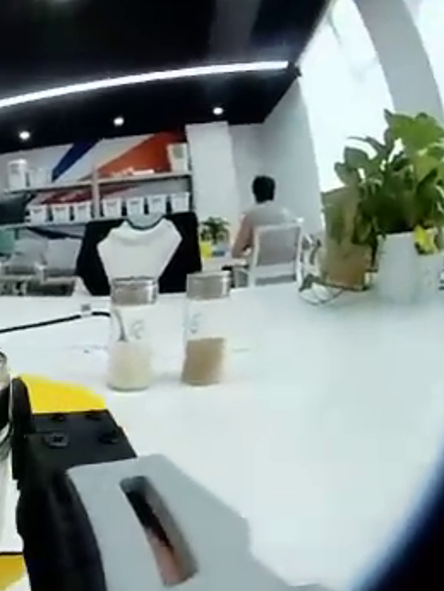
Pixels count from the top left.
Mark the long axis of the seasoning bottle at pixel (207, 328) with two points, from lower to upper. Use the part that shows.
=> (202, 384) and (208, 272)
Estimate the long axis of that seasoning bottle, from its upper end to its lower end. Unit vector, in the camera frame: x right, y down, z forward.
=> x=0.02, y=0.99, z=0.14
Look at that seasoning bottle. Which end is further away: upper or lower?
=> the lower end
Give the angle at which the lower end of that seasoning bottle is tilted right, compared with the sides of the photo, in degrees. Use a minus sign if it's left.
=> -3
